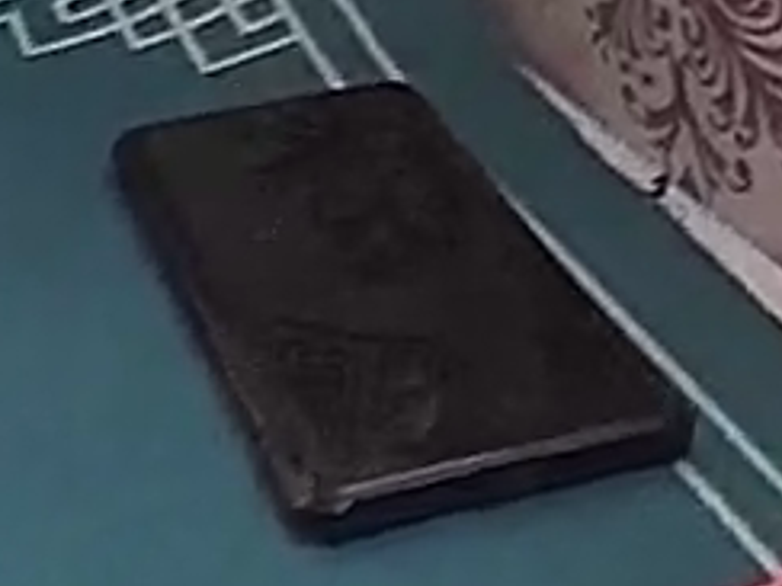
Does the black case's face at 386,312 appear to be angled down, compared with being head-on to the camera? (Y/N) N
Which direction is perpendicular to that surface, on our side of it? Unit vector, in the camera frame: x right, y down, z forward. (-0.02, -0.85, -0.52)
